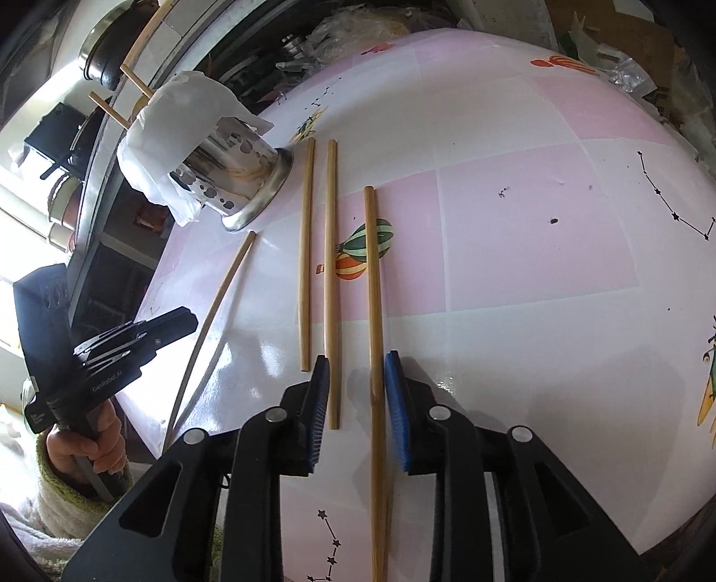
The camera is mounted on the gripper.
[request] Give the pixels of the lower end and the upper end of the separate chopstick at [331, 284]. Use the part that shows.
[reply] [335, 429] and [331, 139]
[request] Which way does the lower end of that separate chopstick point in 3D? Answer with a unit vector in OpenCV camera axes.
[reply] (0.06, 0.89, -0.44)
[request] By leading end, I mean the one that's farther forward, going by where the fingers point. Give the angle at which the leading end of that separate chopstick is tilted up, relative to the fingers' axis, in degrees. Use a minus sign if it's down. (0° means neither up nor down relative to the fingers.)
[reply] 50
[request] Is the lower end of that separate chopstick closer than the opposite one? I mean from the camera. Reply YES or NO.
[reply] YES
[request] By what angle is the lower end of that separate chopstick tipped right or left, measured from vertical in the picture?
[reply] Right by 1 degree.
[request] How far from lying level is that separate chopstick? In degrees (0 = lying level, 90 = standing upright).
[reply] 1 degree.
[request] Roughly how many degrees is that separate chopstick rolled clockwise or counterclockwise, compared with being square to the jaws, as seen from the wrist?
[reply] Counterclockwise by 4 degrees.
